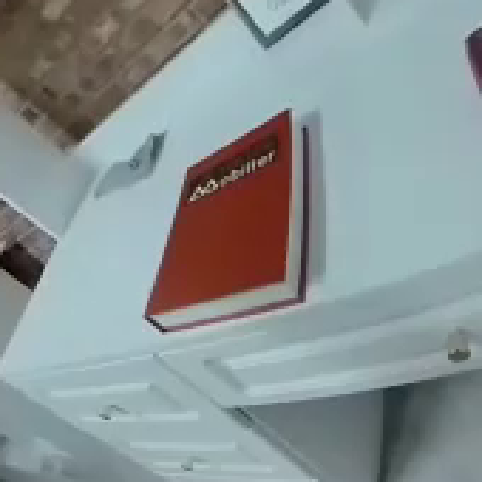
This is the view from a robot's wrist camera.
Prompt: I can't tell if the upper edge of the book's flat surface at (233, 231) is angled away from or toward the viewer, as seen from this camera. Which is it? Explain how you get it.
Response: Normal (right, down, forward): (-0.57, -0.58, -0.58)
Result: away

